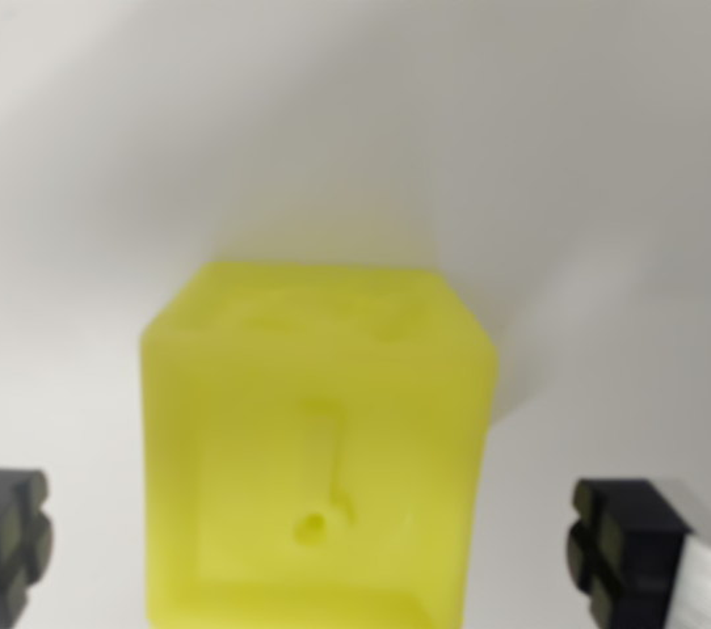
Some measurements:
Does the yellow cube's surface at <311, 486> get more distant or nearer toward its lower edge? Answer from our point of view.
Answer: more distant
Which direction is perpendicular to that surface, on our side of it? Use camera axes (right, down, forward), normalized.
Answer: x=0.04, y=0.27, z=-0.96
